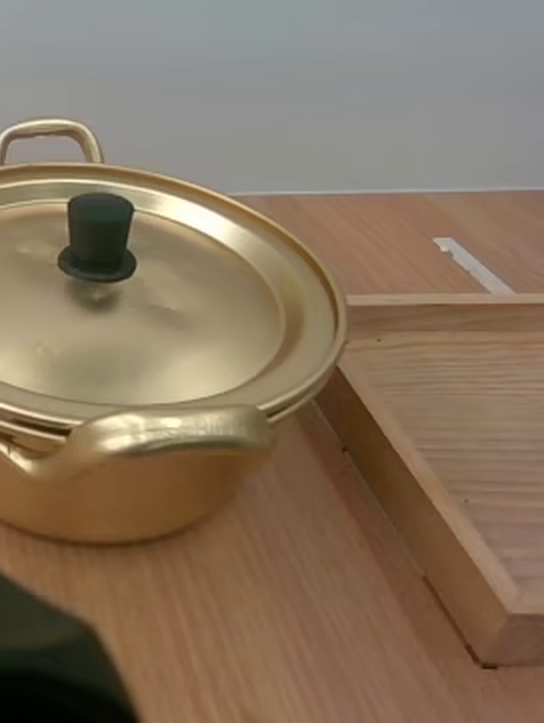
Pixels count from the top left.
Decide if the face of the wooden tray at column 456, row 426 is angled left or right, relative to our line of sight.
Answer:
Right
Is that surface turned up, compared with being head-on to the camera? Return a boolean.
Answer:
True
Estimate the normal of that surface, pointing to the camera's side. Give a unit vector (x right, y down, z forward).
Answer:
x=0.21, y=-0.78, z=-0.59
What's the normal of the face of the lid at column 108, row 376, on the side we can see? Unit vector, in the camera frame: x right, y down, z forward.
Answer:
x=0.19, y=-0.78, z=-0.59
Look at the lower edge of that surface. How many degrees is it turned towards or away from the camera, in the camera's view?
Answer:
50 degrees towards
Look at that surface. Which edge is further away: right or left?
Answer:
Right
